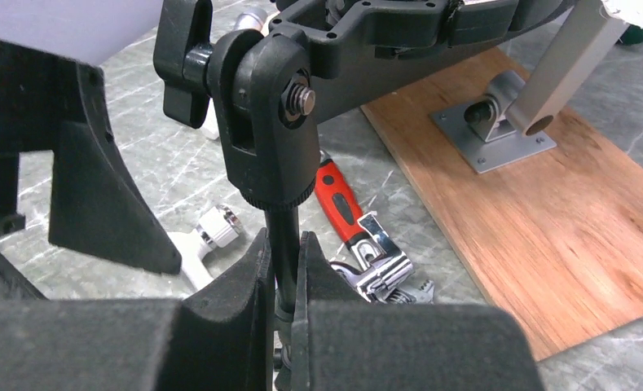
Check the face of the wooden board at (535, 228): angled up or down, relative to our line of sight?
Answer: Up.
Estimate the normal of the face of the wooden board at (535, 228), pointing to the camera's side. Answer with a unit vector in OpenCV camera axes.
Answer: [-0.05, -0.56, -0.82]
